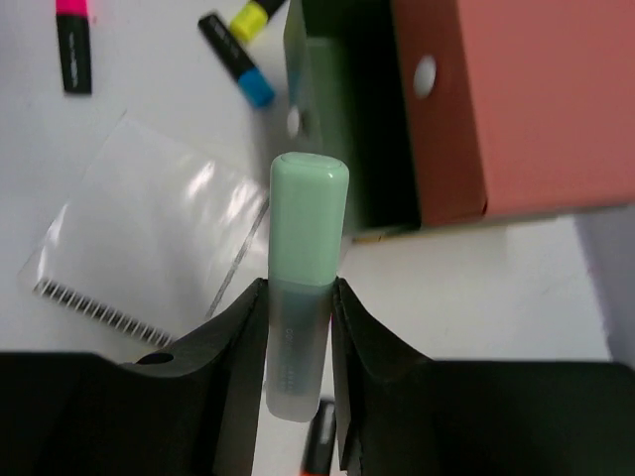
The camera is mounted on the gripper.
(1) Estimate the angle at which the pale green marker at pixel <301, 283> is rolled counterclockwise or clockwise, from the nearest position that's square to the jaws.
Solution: Clockwise by 3 degrees.
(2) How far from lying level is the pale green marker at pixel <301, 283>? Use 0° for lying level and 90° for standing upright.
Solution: 27 degrees.
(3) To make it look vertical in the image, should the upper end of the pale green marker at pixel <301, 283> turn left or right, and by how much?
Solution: Turn it left by 3 degrees.
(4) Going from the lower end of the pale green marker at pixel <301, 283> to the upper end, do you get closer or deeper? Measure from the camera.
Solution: Closer.
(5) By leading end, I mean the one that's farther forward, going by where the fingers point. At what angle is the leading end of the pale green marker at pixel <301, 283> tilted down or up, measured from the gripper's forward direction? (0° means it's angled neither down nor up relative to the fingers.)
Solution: Up by 62 degrees.
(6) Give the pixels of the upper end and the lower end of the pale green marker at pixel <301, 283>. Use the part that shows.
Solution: <307, 153> and <295, 420>
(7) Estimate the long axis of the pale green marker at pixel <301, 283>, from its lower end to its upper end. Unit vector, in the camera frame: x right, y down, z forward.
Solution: (0.06, -0.93, -0.37)
